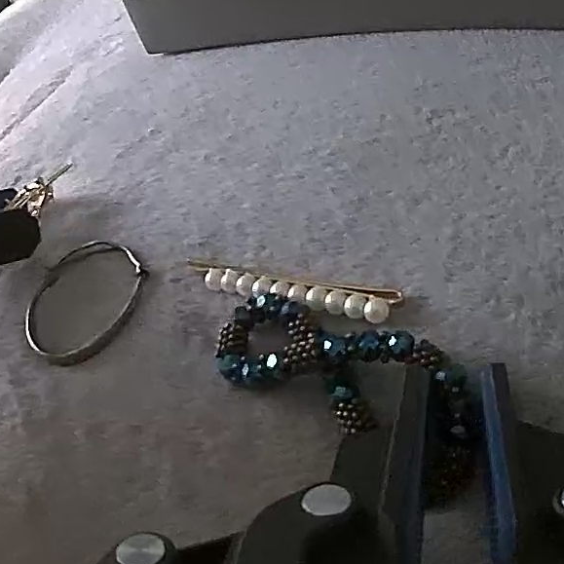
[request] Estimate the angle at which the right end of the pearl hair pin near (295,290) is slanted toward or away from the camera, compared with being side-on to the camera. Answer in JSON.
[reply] {"direction": "toward", "degrees": 35}
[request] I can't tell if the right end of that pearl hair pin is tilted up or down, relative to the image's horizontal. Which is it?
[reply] down
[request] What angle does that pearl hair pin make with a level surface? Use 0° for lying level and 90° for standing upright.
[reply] 1 deg
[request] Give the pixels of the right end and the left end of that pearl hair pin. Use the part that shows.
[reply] (404,309) and (187,270)
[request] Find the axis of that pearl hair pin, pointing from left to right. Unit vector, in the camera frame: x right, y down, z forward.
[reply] x=0.81, y=0.14, z=-0.57
